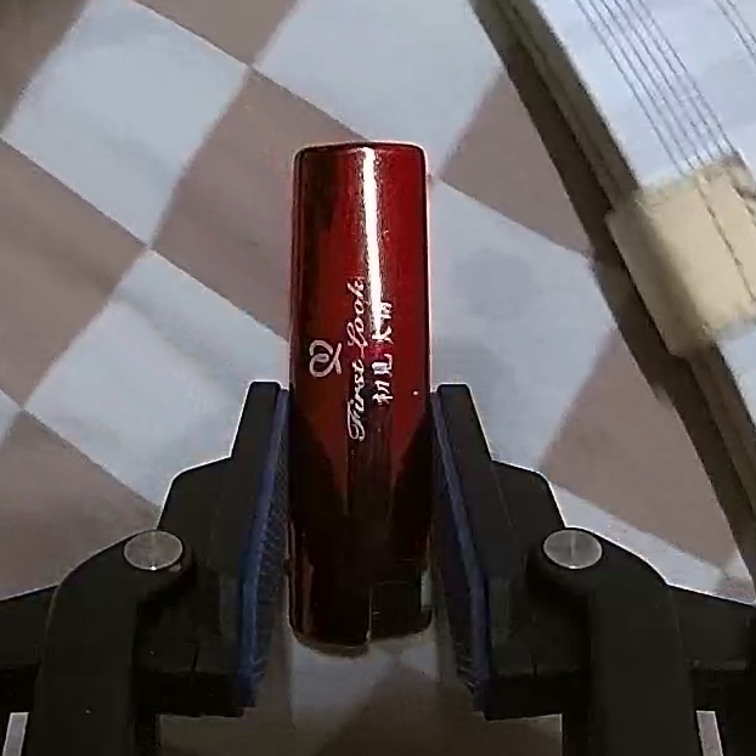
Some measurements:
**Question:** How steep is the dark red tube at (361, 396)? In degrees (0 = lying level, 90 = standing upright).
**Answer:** 5 degrees

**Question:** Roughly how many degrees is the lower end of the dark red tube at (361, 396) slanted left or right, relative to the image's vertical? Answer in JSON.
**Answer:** {"direction": "none", "degrees": 0}

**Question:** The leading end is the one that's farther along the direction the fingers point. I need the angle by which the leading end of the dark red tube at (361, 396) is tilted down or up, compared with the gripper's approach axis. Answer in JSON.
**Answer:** {"direction": "up", "degrees": 66}

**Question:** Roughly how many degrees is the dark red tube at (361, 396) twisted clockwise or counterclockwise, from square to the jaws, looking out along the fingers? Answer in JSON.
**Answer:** {"direction": "counterclockwise", "degrees": 1}

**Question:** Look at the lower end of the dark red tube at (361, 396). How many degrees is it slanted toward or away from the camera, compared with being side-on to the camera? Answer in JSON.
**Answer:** {"direction": "away", "degrees": 5}

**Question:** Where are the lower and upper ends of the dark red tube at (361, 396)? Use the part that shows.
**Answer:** (362, 647) and (359, 144)

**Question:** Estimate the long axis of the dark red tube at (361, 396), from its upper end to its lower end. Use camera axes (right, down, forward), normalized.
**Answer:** (0.01, 1.00, 0.06)

